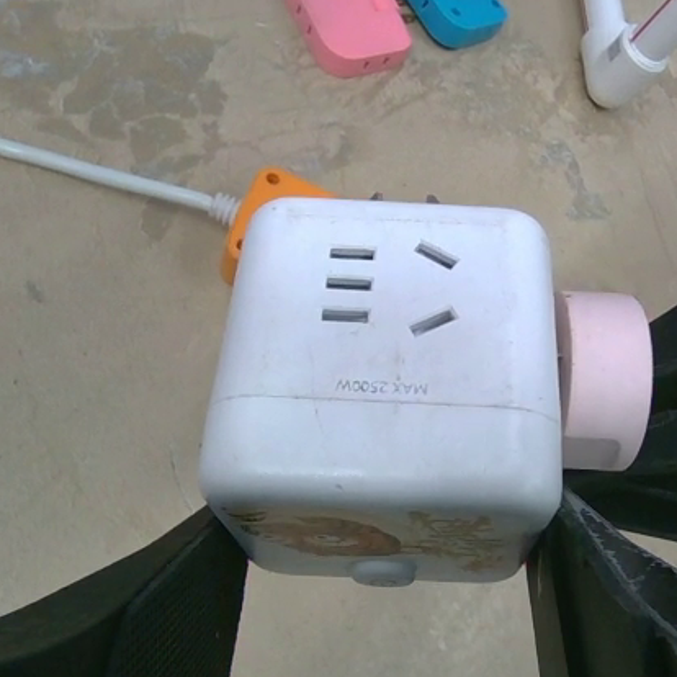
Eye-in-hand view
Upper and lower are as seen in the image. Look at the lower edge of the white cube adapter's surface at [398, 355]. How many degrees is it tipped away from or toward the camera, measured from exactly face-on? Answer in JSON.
{"direction": "toward", "degrees": 27}
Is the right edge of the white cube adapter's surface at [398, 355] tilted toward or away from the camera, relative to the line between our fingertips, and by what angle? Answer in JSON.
{"direction": "away", "degrees": 2}
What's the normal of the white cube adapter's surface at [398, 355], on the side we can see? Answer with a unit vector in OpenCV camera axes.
x=-0.08, y=-0.48, z=-0.87
